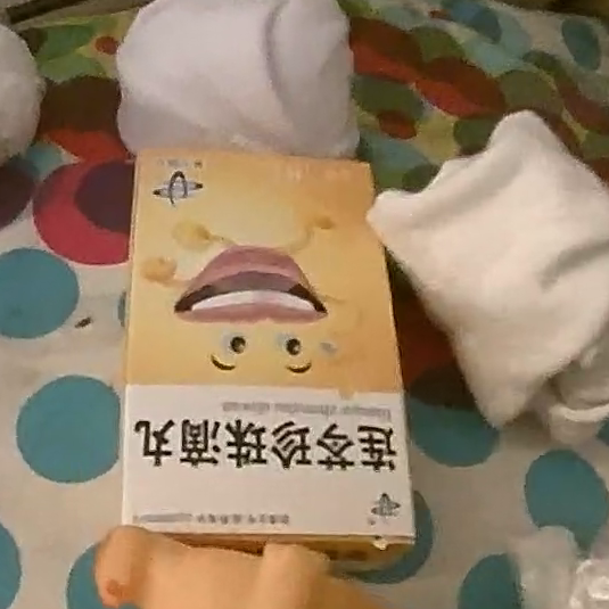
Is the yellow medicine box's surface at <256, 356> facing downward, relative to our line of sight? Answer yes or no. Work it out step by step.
Normal (right, down, forward): (0.18, -0.52, -0.83)
Result: no
